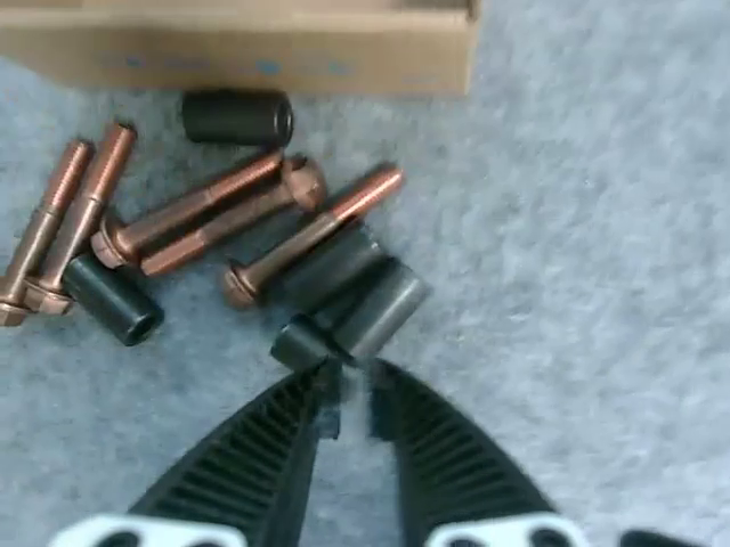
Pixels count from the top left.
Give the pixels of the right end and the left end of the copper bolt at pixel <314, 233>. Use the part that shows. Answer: <401, 170> and <225, 297>
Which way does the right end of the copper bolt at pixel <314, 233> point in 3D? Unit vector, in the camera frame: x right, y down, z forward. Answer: x=0.81, y=-0.58, z=-0.04
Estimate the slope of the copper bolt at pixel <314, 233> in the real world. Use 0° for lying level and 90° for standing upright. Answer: 6°
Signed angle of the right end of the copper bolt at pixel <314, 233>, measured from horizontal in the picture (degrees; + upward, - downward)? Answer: 36
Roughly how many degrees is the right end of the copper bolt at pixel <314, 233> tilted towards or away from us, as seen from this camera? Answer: 4° towards
